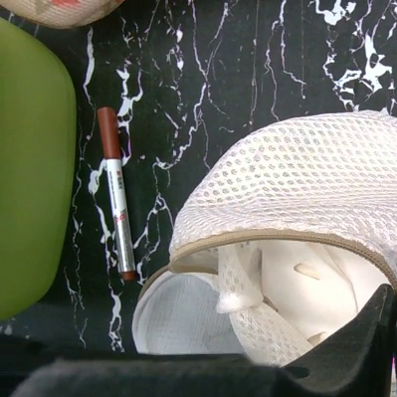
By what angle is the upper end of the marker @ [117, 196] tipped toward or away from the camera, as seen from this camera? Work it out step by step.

Ends: upper [105, 107]; lower [129, 280]
Axis, lower to upper (right, down, forward): (-0.09, -0.99, 0.07)
Result: 5° away from the camera.

